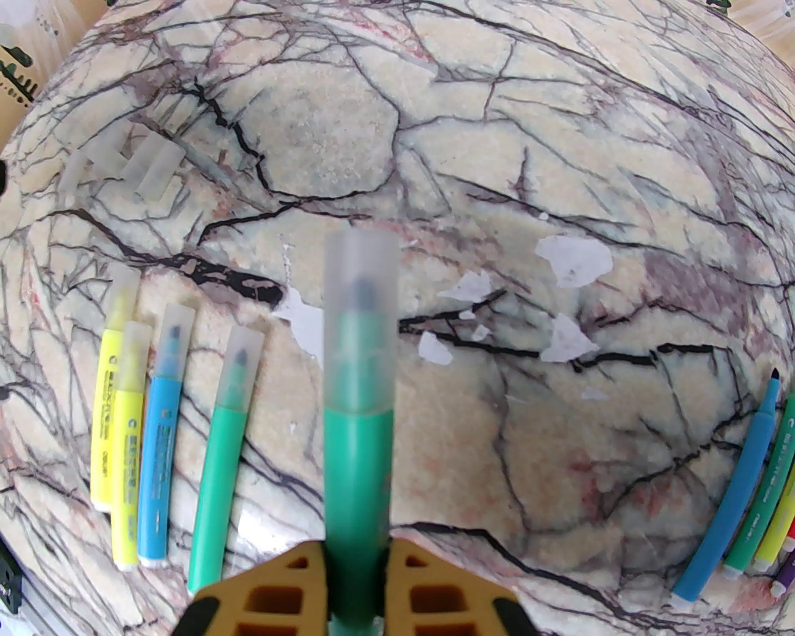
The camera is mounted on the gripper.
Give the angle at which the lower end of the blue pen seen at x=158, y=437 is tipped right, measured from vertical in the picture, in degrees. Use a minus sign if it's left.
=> -7
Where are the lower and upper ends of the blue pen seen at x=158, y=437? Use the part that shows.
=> x=150, y=567 and x=181, y=305
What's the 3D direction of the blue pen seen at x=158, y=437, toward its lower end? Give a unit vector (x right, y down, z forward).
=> x=-0.11, y=0.96, z=-0.25
